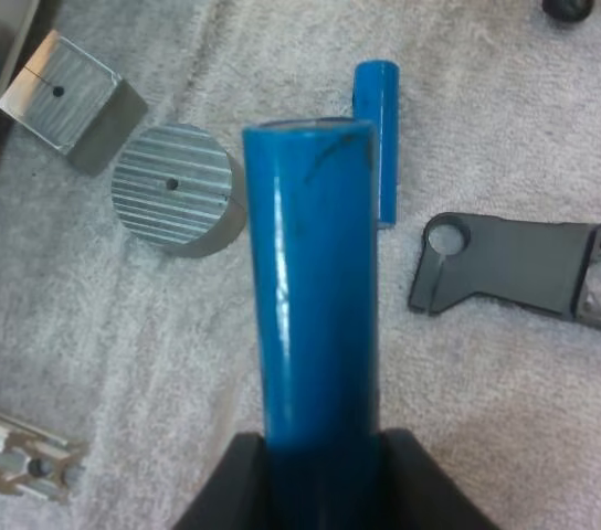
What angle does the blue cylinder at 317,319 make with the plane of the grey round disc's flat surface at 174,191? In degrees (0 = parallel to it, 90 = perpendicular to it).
23 degrees
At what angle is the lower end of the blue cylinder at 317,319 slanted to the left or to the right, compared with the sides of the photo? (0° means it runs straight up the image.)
3 degrees right
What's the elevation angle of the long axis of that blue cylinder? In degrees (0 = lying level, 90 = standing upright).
25 degrees
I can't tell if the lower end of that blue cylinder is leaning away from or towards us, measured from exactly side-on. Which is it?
away
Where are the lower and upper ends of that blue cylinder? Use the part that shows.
328,529 and 308,119
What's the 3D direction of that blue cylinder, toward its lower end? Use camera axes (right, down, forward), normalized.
x=0.05, y=0.96, z=0.28
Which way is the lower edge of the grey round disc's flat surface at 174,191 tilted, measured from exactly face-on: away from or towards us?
towards
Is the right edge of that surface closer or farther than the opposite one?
closer
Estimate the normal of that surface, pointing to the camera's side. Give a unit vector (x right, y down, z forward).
x=-0.17, y=-0.11, z=-0.98
